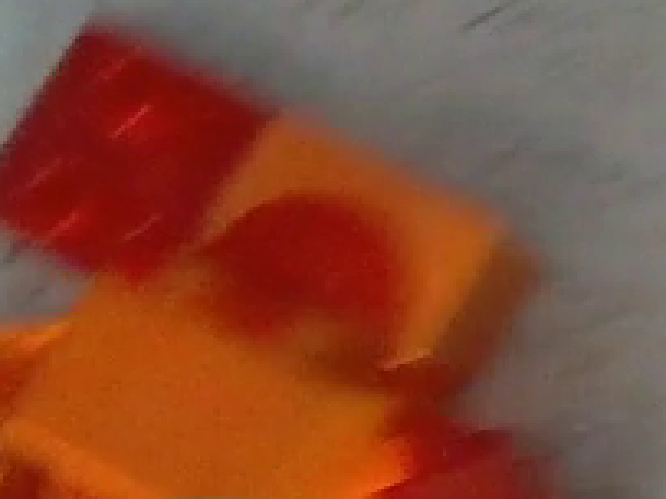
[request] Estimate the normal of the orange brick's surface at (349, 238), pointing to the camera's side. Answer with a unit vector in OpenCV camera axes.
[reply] x=-0.32, y=-0.20, z=-0.93
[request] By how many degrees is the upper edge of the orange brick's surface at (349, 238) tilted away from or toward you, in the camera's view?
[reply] away by 13°
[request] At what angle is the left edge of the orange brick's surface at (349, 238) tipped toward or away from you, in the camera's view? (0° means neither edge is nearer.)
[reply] away by 18°
